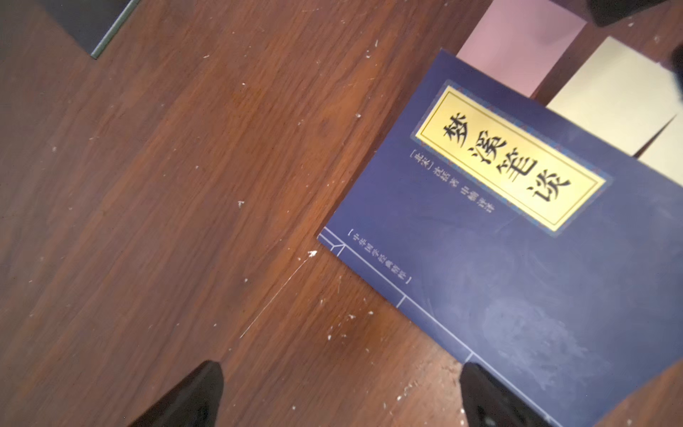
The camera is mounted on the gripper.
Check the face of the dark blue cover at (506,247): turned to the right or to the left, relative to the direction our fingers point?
To the left.

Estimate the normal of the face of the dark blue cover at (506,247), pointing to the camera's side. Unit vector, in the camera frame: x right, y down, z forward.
(-0.23, -0.05, -0.97)

